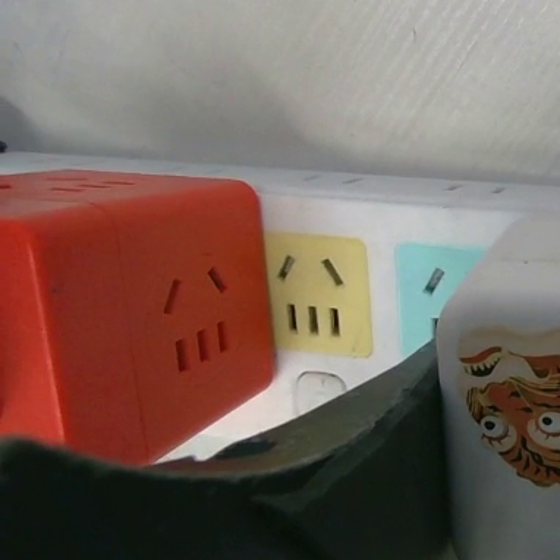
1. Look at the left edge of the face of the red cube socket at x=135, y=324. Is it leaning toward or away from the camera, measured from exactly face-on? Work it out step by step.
Normal (right, down, forward): (0.77, 0.10, -0.63)
Result: Toward.
